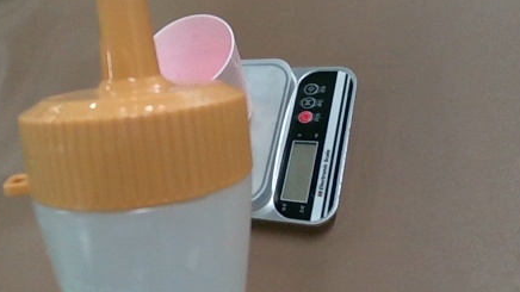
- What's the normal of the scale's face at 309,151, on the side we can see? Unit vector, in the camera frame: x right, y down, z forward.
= x=-0.26, y=-0.48, z=-0.84
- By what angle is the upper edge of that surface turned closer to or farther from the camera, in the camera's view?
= 28° farther.
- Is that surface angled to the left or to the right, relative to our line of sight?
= Left.
